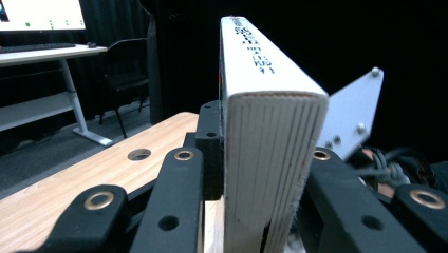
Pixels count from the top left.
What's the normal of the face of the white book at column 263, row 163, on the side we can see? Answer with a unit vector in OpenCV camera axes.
x=-0.02, y=0.48, z=-0.88

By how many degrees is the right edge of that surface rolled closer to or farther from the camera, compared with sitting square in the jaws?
closer to the camera by 1 degree

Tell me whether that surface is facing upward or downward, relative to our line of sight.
downward

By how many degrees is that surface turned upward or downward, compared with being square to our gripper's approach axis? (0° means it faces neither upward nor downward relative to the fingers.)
downward by 11 degrees

